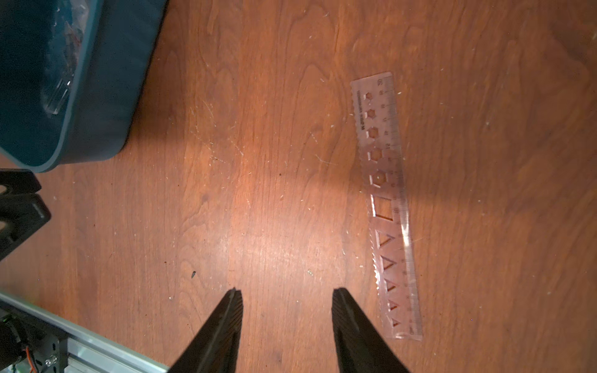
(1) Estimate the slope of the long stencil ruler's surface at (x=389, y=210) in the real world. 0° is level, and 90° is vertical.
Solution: 1 degree.
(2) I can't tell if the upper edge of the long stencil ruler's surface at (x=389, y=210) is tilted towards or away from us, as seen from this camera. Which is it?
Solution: Towards us.
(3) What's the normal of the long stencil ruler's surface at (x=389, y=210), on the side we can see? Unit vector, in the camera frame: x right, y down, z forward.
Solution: (-0.20, 0.11, -0.97)
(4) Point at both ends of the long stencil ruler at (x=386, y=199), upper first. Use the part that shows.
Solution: (x=373, y=74) and (x=401, y=339)
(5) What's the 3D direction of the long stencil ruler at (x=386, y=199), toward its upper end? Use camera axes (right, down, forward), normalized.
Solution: (-0.14, -0.99, -0.08)
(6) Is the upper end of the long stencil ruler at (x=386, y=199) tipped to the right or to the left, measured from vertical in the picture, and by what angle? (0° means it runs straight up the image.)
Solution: 6 degrees to the left.
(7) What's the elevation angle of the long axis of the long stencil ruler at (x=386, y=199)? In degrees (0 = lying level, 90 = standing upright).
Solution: 0 degrees.
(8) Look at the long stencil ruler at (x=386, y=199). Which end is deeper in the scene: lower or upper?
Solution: The lower end.
